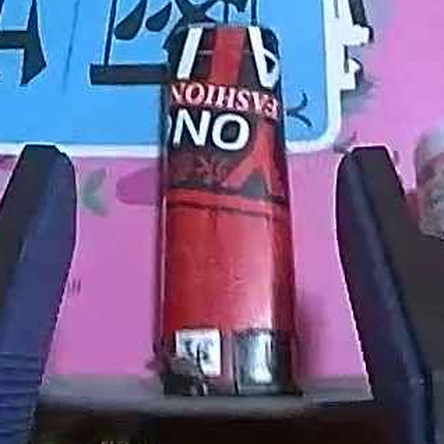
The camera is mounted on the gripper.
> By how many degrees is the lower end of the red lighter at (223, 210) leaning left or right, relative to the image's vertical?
Right by 1 degree.
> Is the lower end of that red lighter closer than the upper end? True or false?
True.
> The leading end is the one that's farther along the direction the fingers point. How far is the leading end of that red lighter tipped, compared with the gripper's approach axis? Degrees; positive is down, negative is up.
-32
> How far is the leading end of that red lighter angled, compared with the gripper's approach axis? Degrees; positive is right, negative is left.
0
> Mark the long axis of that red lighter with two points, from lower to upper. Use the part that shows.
(226, 396) and (220, 23)
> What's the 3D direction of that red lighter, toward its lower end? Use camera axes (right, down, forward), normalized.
[0.01, 0.91, -0.42]
